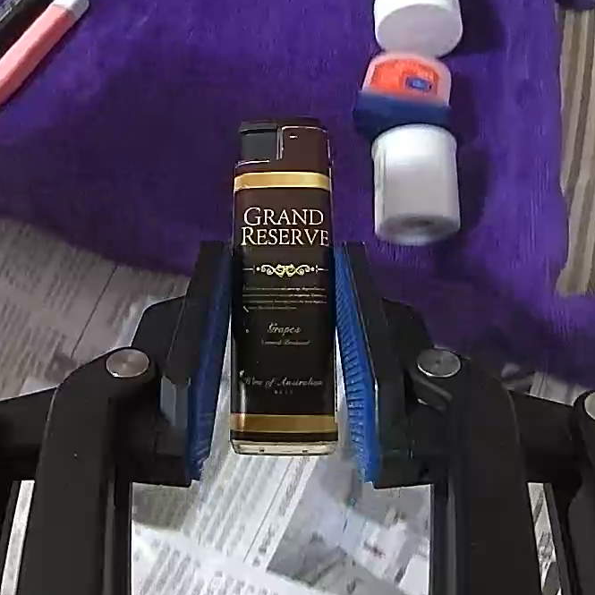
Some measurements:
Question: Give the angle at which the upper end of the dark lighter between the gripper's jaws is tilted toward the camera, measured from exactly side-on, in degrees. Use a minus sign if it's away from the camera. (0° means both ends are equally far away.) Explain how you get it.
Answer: Ends: upper column 279, row 119; lower column 285, row 455
Axis, lower to upper (right, down, forward): (-0.03, -0.99, 0.12)
Result: -9

